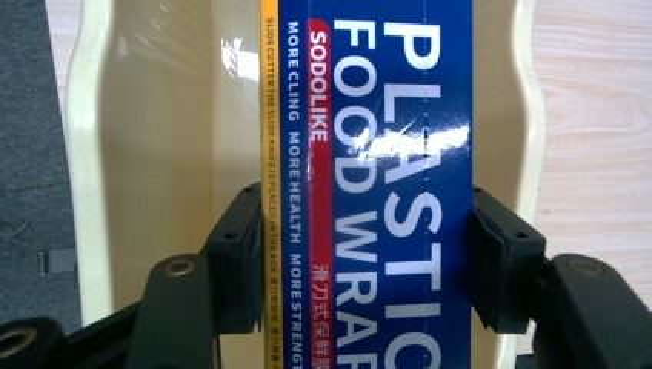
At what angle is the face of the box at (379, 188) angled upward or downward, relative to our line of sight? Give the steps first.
Normal (right, down, forward): [0.07, 0.04, -1.00]
Result: Downward by 3°
